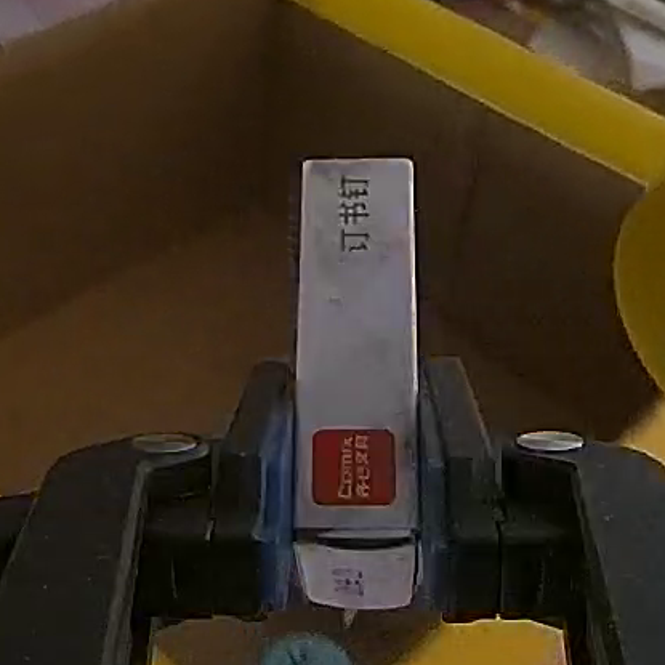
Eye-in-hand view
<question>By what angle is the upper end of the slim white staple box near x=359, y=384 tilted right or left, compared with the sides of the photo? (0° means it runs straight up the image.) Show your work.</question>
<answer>Ends: upper x=361, y=159; lower x=358, y=608
Result: 0 degrees.</answer>
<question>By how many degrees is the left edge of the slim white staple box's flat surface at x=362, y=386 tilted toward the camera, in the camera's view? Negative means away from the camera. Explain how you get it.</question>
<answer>Normal (right, down, forward): (-0.04, -0.63, -0.78)
Result: -1</answer>
